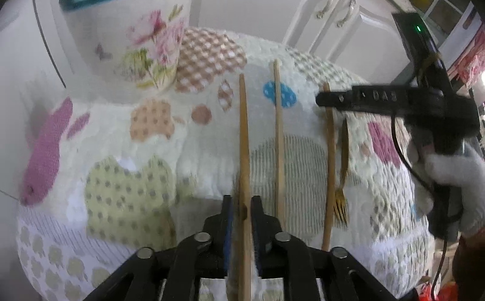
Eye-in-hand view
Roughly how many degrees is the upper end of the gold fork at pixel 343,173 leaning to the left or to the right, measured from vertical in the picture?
5 deg right
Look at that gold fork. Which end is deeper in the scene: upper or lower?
upper
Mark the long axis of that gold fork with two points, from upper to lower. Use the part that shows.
345,118 and 335,227
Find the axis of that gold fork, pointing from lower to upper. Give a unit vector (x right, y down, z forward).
[0.34, -0.79, 0.51]
